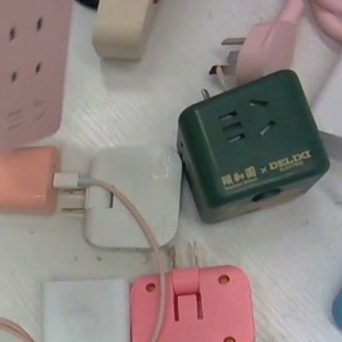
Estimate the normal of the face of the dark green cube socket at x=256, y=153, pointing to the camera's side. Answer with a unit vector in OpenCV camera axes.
x=0.00, y=-0.29, z=-0.96
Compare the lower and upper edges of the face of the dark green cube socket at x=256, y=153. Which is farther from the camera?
Upper
